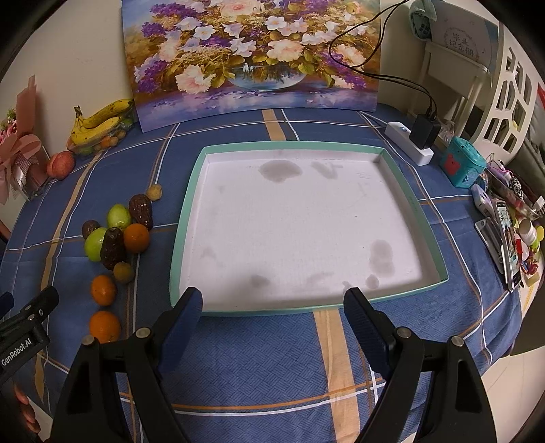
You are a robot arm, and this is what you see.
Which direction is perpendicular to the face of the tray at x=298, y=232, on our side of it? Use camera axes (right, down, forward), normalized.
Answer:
[0.00, -0.57, -0.82]
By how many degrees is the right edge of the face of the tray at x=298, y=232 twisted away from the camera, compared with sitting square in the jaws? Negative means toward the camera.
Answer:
0
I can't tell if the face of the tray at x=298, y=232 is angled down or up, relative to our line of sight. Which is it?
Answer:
up
